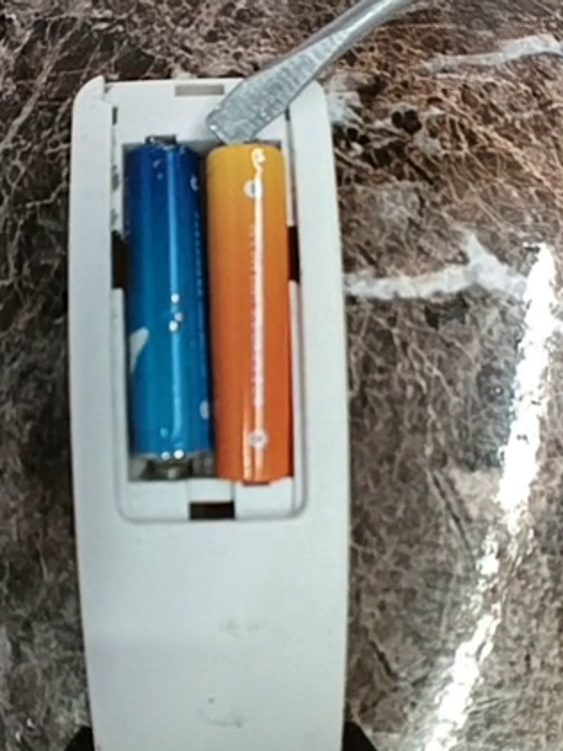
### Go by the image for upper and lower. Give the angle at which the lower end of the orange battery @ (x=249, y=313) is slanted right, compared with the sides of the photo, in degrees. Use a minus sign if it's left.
3

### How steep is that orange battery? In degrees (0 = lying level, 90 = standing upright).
4 deg

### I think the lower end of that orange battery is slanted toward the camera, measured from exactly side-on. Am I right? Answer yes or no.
yes

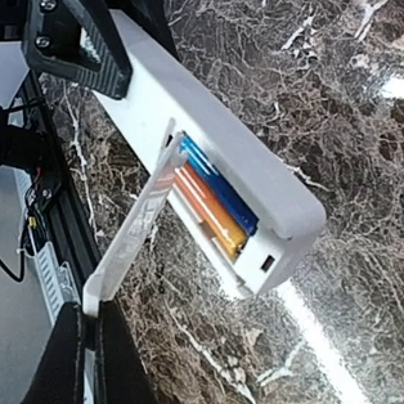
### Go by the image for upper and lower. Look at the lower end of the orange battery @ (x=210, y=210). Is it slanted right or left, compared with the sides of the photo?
right

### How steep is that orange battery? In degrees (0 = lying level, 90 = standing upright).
6 deg

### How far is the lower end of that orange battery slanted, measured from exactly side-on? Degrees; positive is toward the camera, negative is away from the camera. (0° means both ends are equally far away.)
28

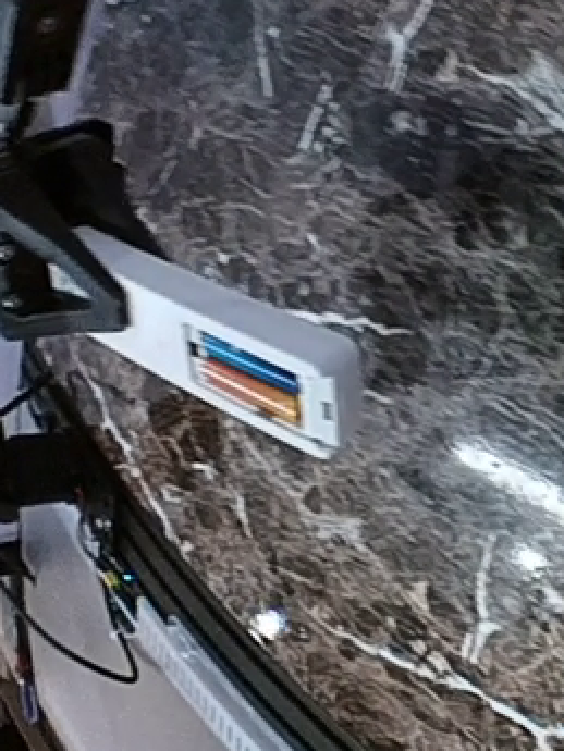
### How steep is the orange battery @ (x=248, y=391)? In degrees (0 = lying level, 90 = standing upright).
17 deg

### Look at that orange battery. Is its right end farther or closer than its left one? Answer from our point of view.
closer

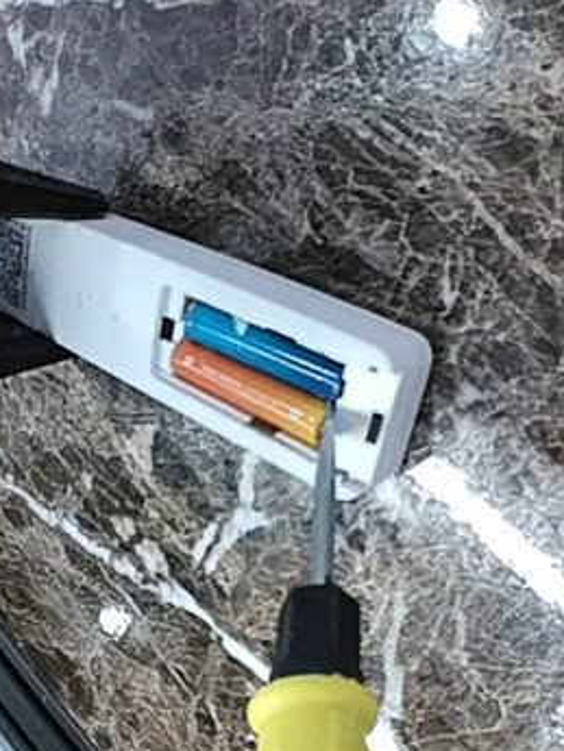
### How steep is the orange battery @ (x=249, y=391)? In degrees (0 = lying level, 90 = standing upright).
2 deg

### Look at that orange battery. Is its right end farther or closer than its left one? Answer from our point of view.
closer

